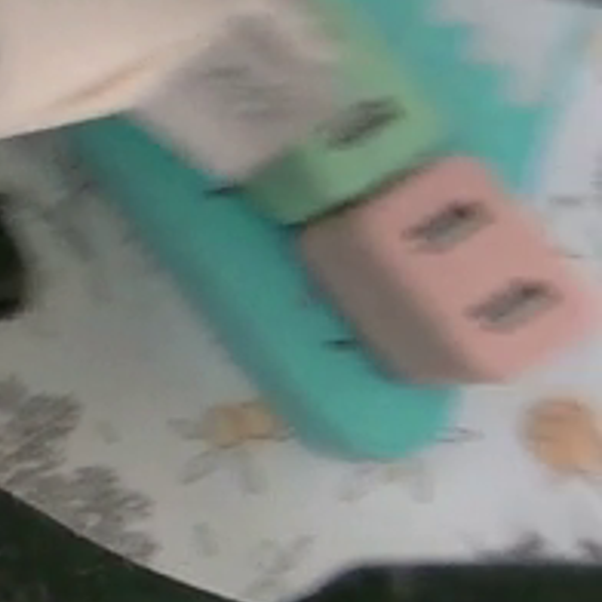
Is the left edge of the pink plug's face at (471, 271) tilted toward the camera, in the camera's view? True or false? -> True.
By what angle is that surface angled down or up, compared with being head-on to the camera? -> Up by 5 deg.
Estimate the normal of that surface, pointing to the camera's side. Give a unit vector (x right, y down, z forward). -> x=0.31, y=-0.06, z=-0.95
